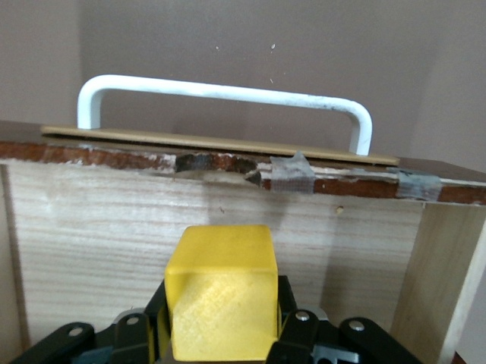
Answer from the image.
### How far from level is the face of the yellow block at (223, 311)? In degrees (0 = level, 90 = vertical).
10°

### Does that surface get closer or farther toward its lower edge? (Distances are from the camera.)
Farther

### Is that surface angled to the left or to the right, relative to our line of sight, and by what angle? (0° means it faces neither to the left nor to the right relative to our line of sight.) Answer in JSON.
{"direction": "left", "degrees": 4}

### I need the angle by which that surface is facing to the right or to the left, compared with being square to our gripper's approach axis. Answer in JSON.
{"direction": "left", "degrees": 1}

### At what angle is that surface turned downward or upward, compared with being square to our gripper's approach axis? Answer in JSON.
{"direction": "down", "degrees": 2}

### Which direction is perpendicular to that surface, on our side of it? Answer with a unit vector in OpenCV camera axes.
(-0.01, 0.14, -0.99)

